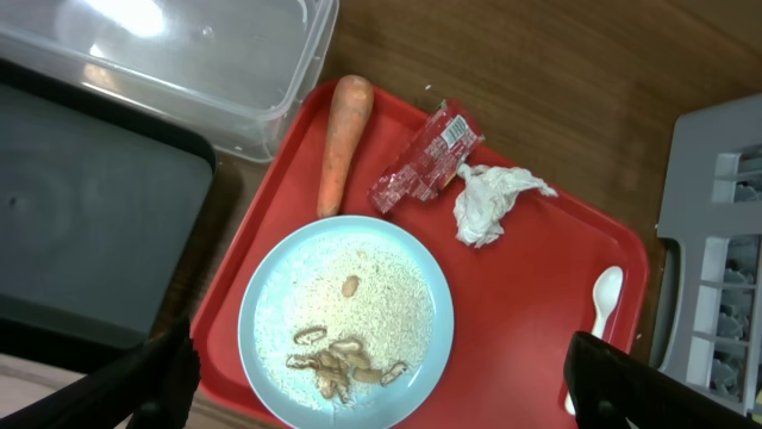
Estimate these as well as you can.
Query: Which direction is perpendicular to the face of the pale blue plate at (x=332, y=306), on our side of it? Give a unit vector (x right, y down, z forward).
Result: x=0.26, y=-0.11, z=-0.96
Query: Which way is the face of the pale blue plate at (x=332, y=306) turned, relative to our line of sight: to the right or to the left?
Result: To the right.
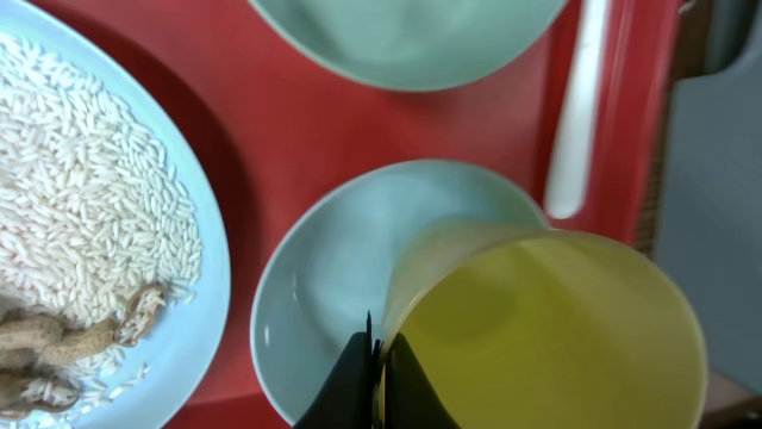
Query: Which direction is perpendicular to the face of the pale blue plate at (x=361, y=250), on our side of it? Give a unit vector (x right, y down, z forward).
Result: x=0.25, y=0.29, z=-0.92
